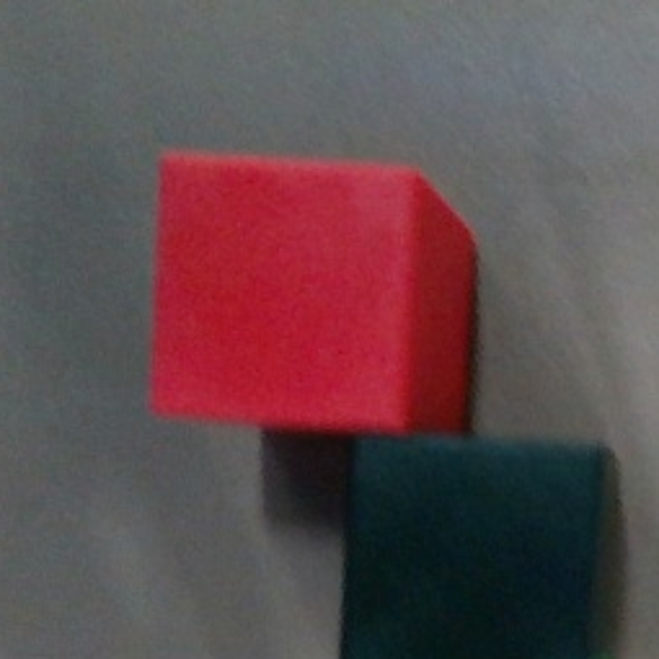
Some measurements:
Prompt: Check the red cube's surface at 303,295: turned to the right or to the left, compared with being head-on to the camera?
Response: left

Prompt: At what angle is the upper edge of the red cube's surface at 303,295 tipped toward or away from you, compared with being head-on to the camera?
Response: 8° away

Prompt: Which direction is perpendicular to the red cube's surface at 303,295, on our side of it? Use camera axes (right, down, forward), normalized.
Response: x=-0.31, y=-0.10, z=-0.95

